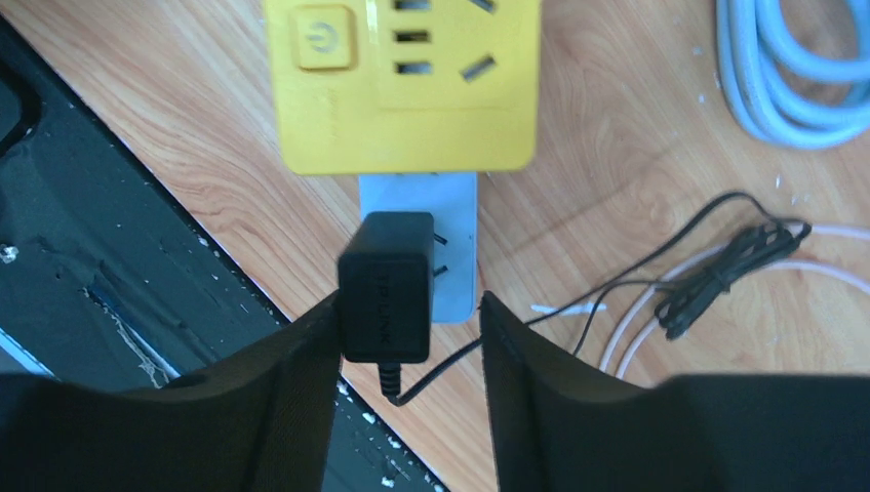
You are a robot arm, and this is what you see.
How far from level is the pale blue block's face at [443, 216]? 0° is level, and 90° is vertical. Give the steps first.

Normal (right, down, forward): x=-0.04, y=0.32, z=-0.95
Up: x=-0.05, y=0.30, z=-0.95
Result: 2°.

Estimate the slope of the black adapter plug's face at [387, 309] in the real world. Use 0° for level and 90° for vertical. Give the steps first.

Normal (right, down, forward): x=-0.05, y=0.31, z=-0.95
Up: x=-0.05, y=0.30, z=-0.95
Result: 1°.

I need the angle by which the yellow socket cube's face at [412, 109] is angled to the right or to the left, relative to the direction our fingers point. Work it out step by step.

Normal (right, down, forward): x=0.00, y=0.32, z=-0.95
Fingers: x=0.00, y=-0.77, z=0.64
Result: 0°.

